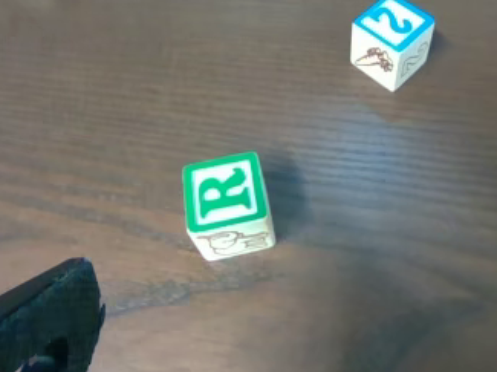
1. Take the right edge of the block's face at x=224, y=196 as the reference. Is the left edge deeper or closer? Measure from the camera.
Deeper
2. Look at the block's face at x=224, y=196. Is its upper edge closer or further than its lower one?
Further
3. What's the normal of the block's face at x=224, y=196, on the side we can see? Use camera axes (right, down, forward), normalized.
[-0.16, -0.43, -0.89]
